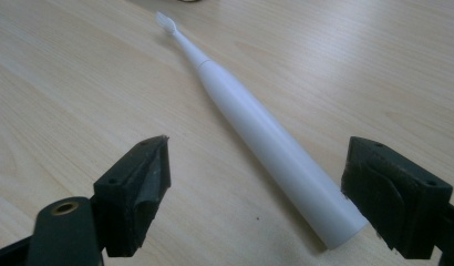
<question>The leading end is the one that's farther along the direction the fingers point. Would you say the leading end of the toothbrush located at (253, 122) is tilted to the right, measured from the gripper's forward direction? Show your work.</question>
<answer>Ends: upper (158, 12); lower (351, 236)
Axis, lower to upper (right, down, forward): (-0.52, -0.69, 0.50)
Fingers: (0.02, -0.31, 0.95)
Result: no</answer>
